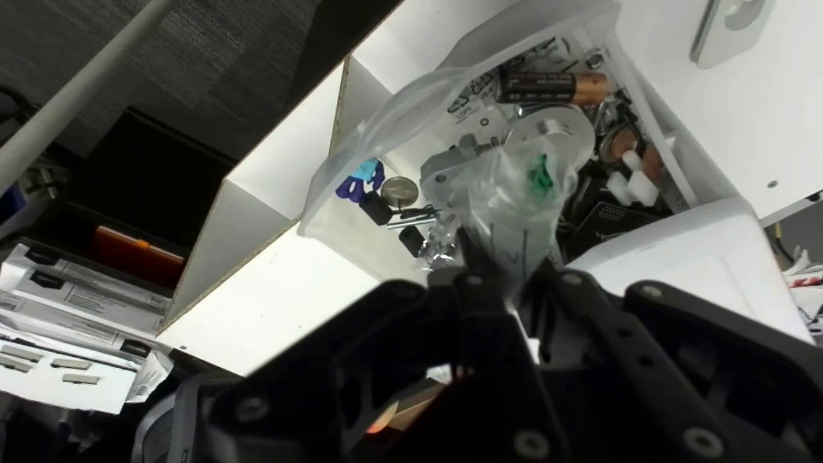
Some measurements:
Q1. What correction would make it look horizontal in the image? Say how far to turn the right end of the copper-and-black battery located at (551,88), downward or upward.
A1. 0 degrees

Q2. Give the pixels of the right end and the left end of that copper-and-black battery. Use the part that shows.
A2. (608,89) and (497,88)

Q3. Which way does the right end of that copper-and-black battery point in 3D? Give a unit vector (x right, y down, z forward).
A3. (1.00, -0.01, 0.05)

